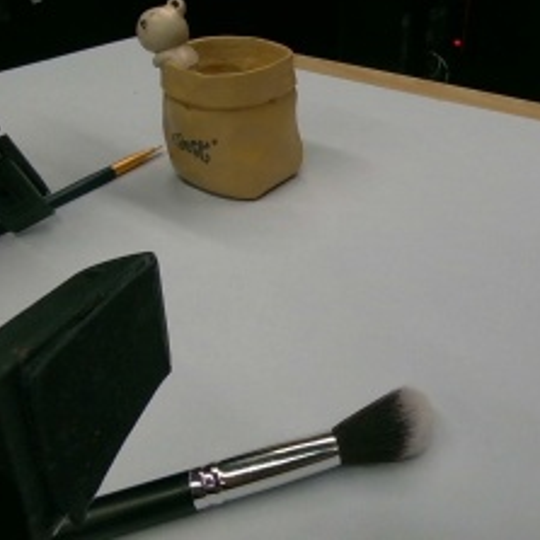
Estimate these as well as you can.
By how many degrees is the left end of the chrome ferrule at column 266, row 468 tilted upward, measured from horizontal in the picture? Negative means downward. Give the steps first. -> Ends: left column 190, row 490; right column 337, row 448
Result: -16
